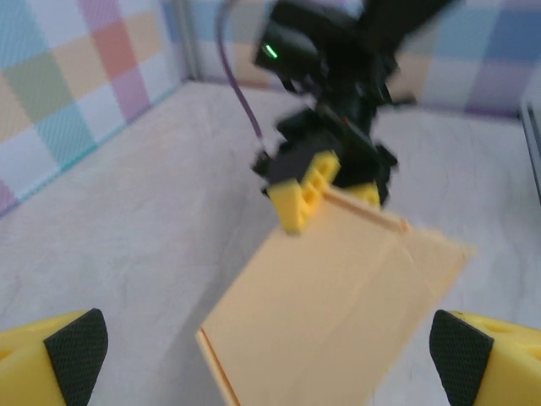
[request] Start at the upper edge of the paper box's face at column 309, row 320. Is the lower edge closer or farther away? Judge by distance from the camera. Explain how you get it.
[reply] Normal (right, down, forward): x=-0.63, y=-0.50, z=-0.59
Result: closer
